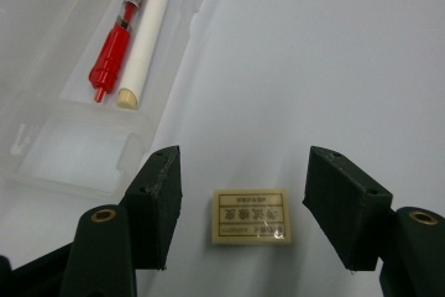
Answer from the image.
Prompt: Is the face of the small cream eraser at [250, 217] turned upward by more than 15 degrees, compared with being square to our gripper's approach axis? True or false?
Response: true

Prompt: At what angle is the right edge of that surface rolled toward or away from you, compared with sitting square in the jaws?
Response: 5 degrees toward

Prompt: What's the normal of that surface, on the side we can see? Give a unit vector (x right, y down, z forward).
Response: [-0.08, -0.28, -0.96]

